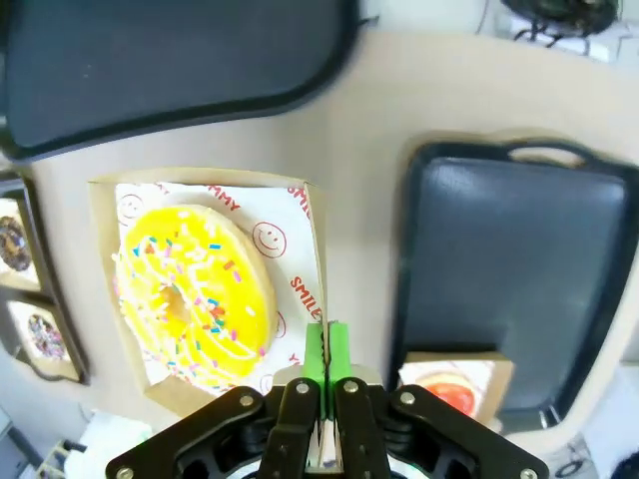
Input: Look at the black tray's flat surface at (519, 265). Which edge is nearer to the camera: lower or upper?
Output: Upper
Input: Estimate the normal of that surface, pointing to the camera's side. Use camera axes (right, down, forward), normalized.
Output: [-0.12, 0.38, -0.92]
